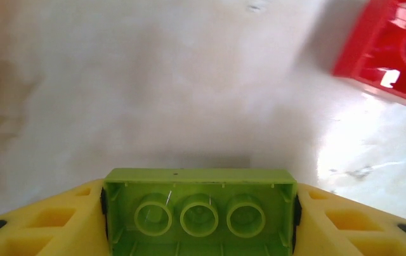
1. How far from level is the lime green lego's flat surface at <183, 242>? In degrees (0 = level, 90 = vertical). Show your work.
Normal (right, down, forward): [-0.03, 0.20, -0.98]
Up: [-0.15, 0.23, -0.96]
Result: 7 degrees
